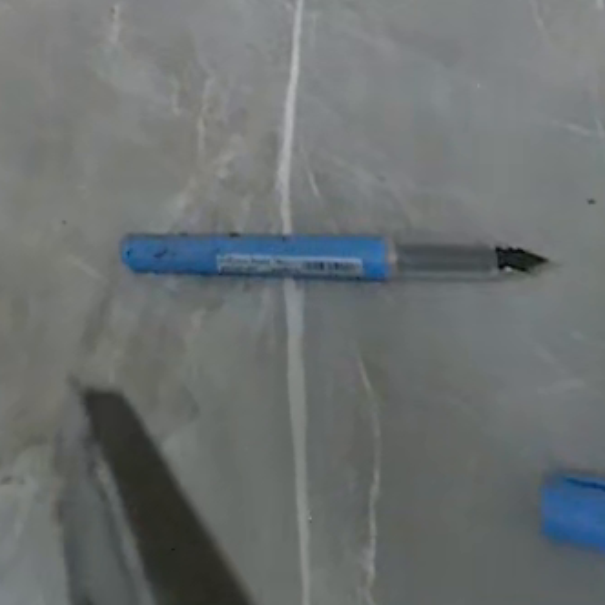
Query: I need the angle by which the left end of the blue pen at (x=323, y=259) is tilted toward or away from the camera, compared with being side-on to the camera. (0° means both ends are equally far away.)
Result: 1° away
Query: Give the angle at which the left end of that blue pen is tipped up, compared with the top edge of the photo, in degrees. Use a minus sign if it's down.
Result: 1
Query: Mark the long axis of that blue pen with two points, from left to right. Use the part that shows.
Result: (x=121, y=254) and (x=548, y=264)
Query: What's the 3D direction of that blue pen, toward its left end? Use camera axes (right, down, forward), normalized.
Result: x=-1.00, y=0.03, z=0.04
